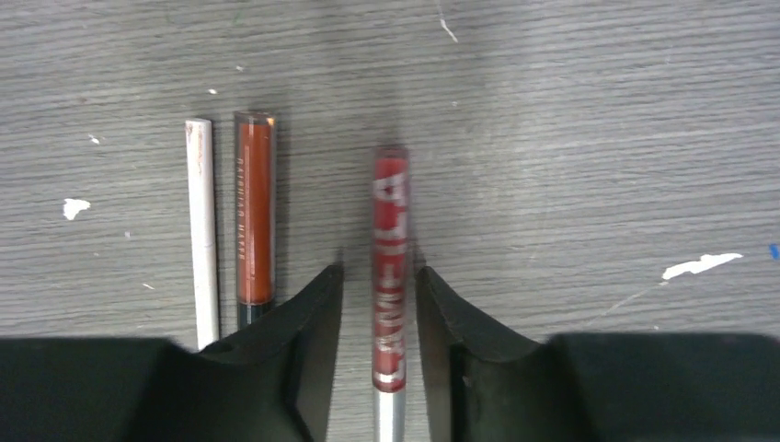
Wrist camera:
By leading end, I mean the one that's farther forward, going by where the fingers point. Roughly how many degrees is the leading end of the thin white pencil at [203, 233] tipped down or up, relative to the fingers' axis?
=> Up by 61 degrees
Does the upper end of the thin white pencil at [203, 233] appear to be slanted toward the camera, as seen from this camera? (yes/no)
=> Yes
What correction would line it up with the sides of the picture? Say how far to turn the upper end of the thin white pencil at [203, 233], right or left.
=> Turn it right by 3 degrees
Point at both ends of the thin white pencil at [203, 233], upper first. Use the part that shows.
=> [198, 119] and [208, 348]
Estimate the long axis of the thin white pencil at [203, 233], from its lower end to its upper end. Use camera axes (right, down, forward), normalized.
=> x=0.12, y=-0.93, z=-0.34
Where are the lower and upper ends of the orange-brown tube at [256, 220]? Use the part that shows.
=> [257, 326] and [255, 112]
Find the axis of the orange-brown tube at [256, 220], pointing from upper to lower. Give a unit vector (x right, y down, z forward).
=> x=-0.09, y=0.96, z=0.27
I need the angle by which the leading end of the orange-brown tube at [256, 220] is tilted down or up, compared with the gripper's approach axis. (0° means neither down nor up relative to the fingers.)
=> Up by 57 degrees
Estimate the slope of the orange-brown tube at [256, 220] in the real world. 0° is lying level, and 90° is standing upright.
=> 3 degrees
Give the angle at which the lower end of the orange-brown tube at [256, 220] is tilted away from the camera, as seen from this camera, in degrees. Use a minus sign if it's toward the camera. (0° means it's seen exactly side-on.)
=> 18
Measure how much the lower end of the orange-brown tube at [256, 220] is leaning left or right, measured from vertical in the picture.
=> Right by 1 degree
